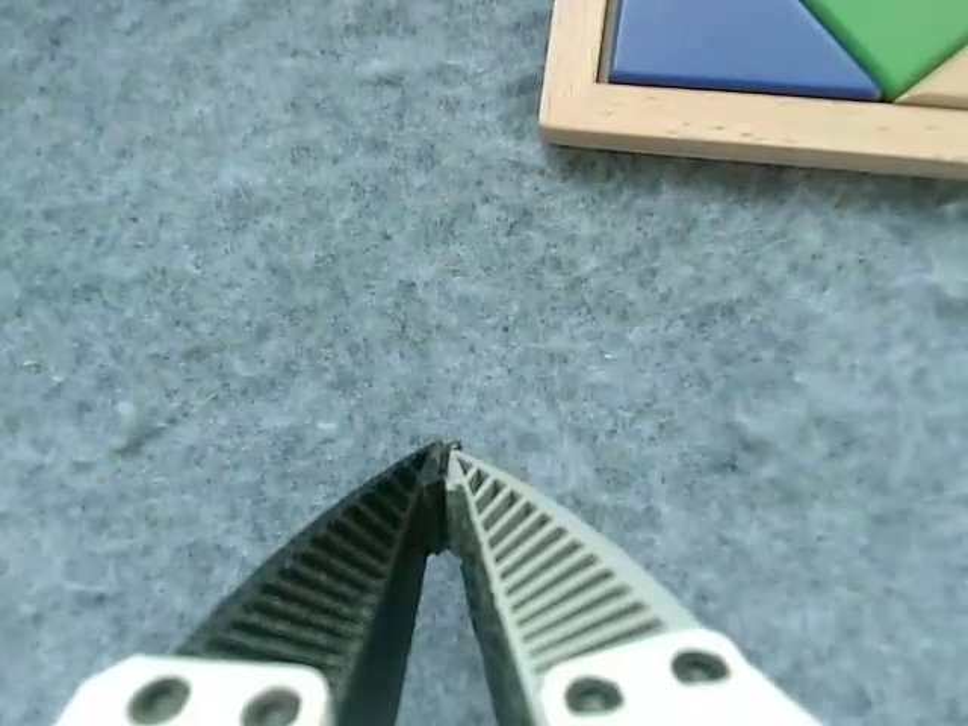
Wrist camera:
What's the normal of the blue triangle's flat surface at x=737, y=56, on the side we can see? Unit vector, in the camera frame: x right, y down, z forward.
[-0.18, -0.04, -0.98]
